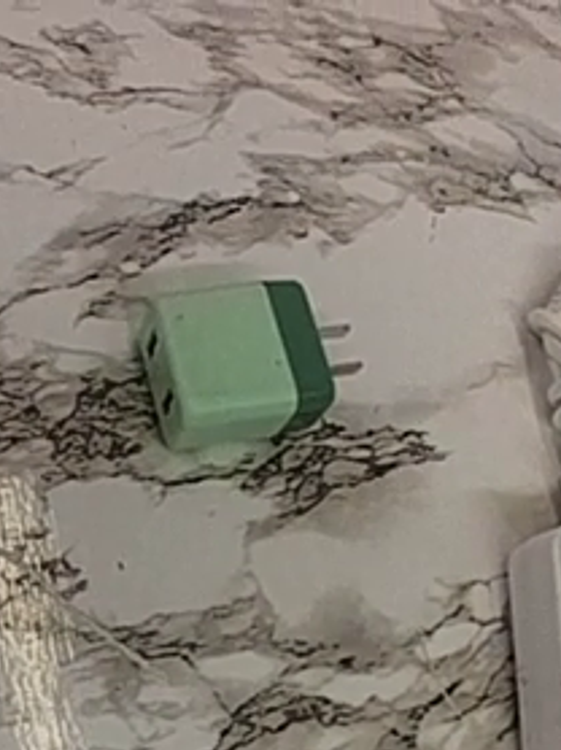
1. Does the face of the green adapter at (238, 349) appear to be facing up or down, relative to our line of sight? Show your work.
Normal (right, down, forward): [0.30, -0.43, -0.85]
Result: up
